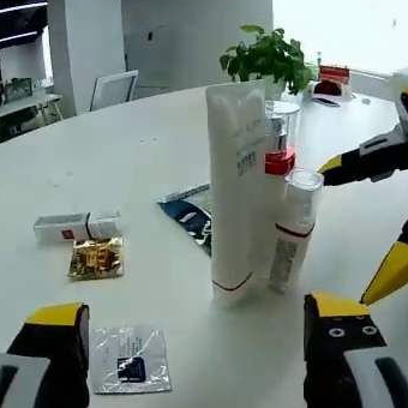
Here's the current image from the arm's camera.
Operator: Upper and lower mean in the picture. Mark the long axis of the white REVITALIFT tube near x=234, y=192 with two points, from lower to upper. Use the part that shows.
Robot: x=228, y=304 and x=235, y=80
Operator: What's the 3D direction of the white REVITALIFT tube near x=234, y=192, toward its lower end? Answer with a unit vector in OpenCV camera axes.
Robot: x=0.03, y=0.85, z=0.53
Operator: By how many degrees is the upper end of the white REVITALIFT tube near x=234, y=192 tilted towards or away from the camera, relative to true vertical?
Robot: Away by 2 degrees
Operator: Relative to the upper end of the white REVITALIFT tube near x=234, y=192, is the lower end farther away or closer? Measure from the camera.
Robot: Farther away
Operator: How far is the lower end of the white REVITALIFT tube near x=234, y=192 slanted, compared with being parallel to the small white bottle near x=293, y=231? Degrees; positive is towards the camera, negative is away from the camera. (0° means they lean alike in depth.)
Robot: 1
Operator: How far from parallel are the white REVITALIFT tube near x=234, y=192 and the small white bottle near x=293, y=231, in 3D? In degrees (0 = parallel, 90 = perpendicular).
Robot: 1 degree
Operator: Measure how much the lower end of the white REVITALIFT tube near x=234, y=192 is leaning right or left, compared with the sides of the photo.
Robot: Left by 2 degrees
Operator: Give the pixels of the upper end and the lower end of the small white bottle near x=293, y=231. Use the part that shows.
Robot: x=305, y=169 and x=277, y=292
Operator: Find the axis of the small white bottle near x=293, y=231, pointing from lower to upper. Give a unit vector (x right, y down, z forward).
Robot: x=-0.02, y=-0.84, z=-0.54
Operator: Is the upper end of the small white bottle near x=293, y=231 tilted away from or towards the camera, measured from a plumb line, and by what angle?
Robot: Away by 1 degree
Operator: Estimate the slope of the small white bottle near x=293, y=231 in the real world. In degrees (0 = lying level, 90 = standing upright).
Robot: 89 degrees
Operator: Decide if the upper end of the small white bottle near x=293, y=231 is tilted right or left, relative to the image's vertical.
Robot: Right
